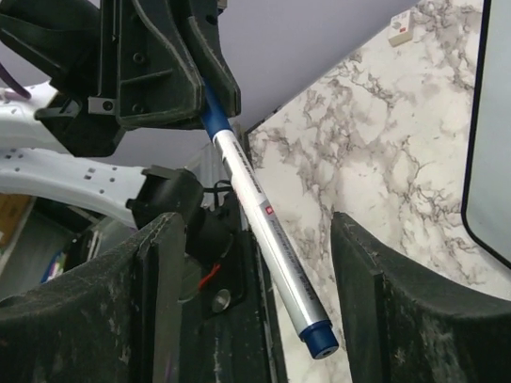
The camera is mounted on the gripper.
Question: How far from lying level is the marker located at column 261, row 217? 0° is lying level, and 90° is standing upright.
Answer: 16 degrees

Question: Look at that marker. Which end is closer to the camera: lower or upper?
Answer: Lower

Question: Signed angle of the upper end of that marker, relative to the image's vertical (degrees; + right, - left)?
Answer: -25

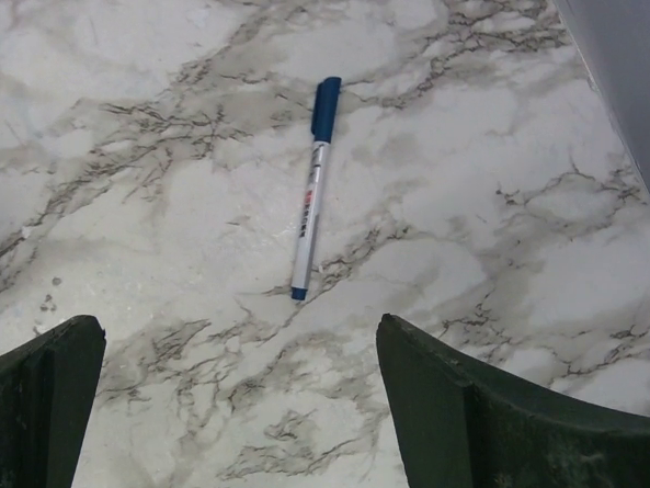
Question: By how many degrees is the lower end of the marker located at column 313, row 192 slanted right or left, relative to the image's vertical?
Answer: Left by 8 degrees

